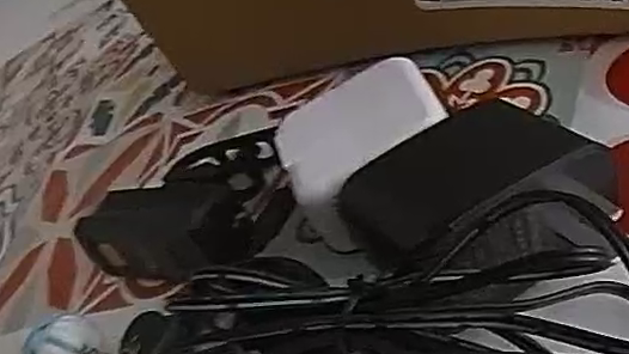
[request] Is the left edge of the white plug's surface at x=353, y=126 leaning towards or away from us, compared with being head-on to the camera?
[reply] away
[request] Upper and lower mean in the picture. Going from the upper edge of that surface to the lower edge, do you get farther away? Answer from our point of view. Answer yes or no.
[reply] no
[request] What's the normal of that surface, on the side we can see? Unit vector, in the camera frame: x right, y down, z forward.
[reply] x=-0.45, y=-0.65, z=-0.62
